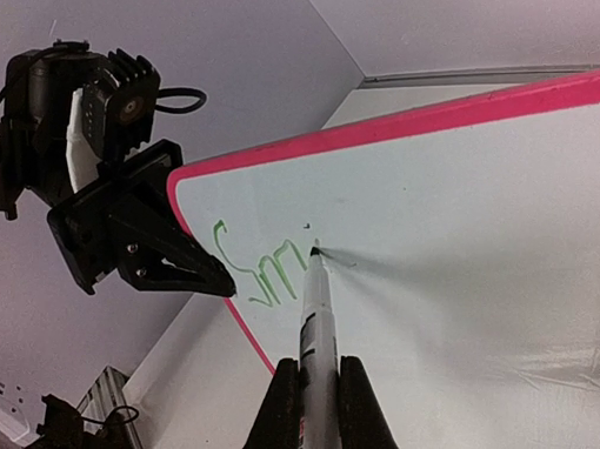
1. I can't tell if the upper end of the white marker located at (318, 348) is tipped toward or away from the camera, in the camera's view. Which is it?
away from the camera
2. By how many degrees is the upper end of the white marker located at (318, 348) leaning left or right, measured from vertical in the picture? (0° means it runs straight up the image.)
1° left
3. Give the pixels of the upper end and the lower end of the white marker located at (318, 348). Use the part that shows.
(316, 247) and (319, 448)
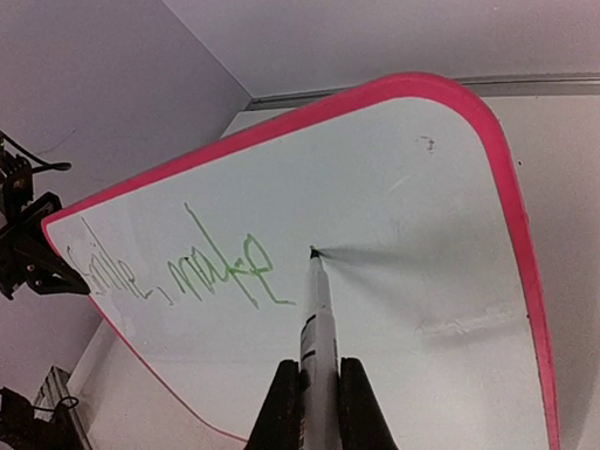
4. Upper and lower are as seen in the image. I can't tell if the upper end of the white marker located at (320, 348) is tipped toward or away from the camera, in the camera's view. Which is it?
away from the camera
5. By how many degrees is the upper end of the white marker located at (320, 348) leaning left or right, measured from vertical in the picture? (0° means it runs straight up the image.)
2° left
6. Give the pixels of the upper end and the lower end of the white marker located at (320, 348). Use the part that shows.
(317, 248) and (323, 449)
